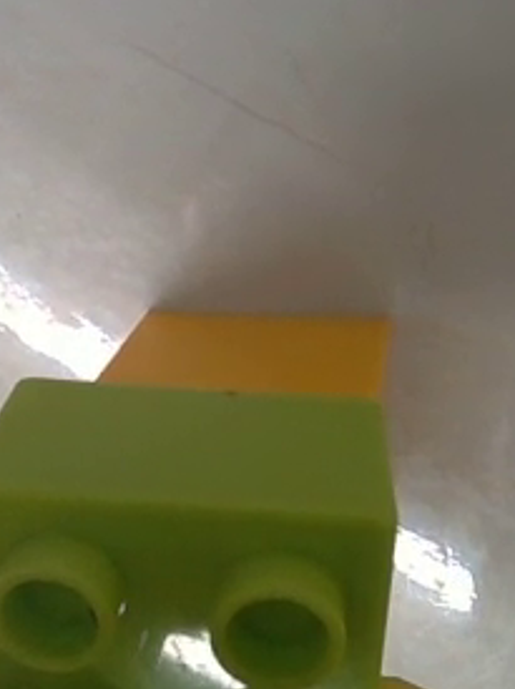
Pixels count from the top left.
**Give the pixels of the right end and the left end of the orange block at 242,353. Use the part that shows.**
387,361 and 99,346

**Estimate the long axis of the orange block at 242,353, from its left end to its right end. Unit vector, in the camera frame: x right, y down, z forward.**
(0.99, 0.05, -0.10)

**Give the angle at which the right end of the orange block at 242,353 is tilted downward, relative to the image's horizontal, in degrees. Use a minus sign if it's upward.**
3

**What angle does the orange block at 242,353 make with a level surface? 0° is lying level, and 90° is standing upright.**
4°

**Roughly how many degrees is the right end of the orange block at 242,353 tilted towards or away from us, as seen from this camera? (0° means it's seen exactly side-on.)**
7° towards

